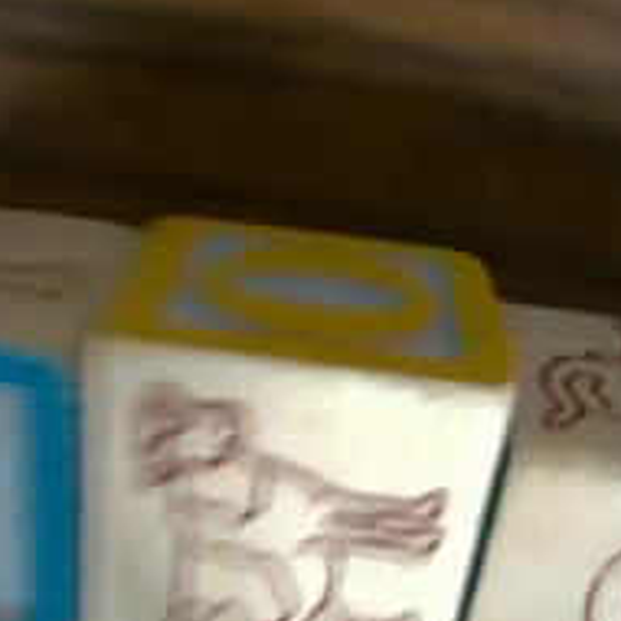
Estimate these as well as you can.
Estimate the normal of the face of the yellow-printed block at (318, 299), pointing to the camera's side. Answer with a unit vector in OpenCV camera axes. x=0.11, y=-0.90, z=-0.41
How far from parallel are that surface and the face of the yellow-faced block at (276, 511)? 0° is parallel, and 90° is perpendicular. 88 deg
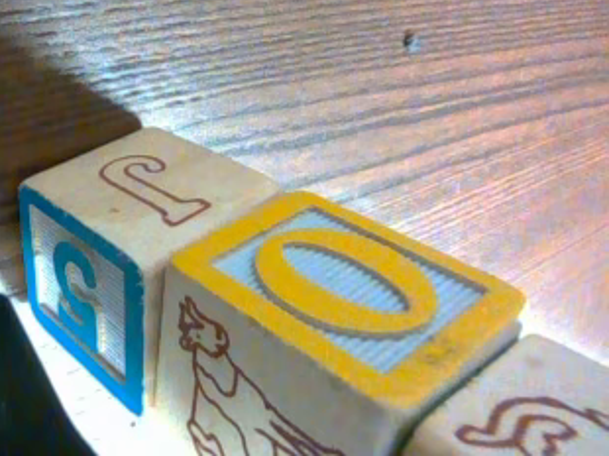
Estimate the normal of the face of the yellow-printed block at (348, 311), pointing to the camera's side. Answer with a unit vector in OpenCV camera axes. x=0.15, y=-0.81, z=-0.57
